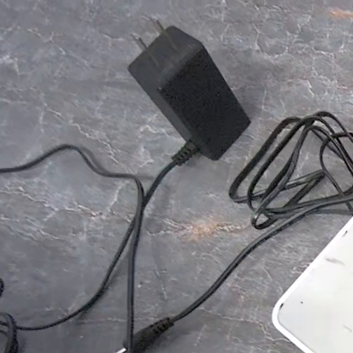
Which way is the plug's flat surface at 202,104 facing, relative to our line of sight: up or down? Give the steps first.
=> Normal (right, down, forward): [0.42, 0.46, -0.78]
Result: Down.
